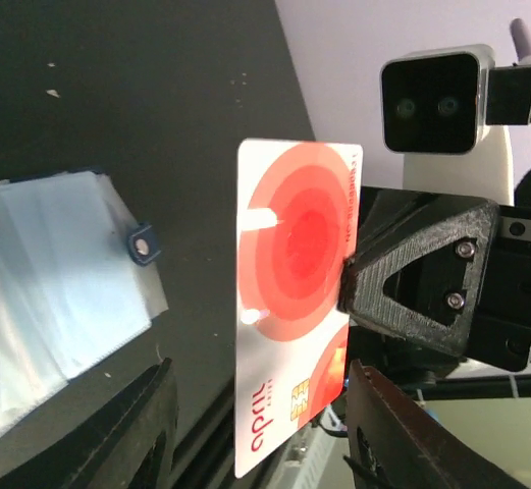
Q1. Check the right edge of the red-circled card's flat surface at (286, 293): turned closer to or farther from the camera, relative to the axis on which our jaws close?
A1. farther from the camera

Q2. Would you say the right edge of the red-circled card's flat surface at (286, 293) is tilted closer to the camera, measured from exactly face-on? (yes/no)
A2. no

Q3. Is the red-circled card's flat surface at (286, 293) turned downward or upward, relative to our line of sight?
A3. downward

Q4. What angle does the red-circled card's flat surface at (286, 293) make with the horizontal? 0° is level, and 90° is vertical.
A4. 26 degrees

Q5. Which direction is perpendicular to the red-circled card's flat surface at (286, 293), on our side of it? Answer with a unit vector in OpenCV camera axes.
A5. (0.75, 0.17, -0.63)

